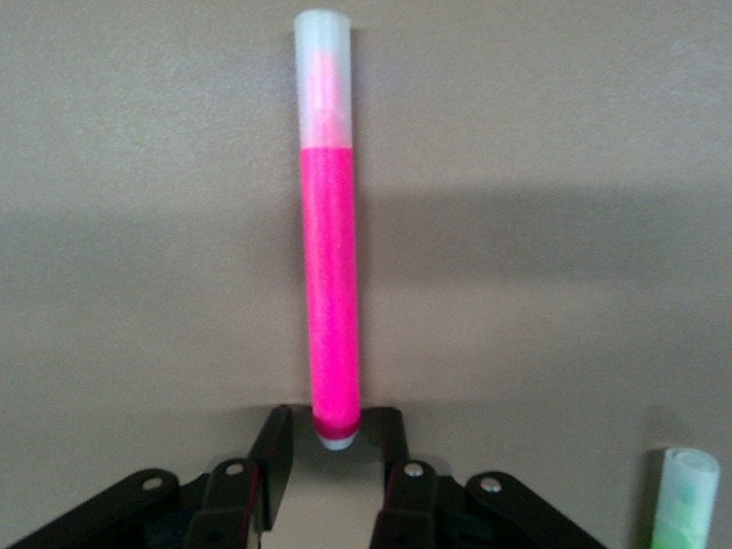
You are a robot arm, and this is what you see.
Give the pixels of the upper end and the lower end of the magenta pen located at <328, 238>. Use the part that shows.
<319, 9> and <337, 449>
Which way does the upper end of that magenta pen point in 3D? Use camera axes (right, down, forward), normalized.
(-0.03, -0.98, -0.17)
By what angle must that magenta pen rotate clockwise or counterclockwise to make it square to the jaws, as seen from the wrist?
Turn it 1° CW
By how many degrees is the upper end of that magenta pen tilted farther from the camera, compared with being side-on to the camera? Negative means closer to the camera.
-6
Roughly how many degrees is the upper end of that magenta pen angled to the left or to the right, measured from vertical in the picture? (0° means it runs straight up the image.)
2° left
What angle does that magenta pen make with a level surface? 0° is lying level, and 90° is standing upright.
3°
